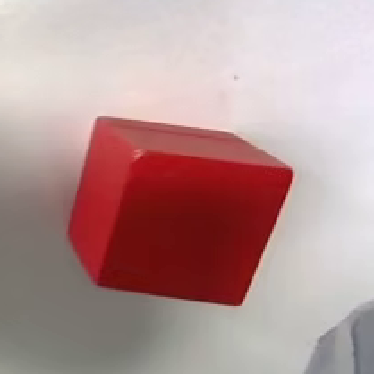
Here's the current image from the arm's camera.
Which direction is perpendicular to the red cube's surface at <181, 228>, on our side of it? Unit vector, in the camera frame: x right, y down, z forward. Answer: [0.31, 0.32, -0.90]
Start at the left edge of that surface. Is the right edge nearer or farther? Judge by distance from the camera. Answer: Farther
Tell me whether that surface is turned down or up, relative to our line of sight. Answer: Down
